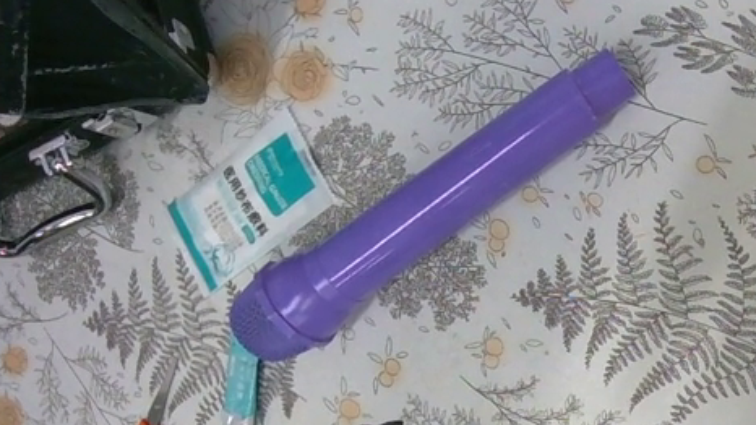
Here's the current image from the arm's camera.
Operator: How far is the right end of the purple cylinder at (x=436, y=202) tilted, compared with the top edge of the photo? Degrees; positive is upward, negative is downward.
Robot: 37
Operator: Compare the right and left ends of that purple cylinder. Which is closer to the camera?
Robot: Right.
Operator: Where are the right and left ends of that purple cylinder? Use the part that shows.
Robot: (x=620, y=65) and (x=244, y=347)
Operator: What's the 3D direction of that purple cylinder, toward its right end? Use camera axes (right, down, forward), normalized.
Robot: x=0.73, y=-0.59, z=-0.34
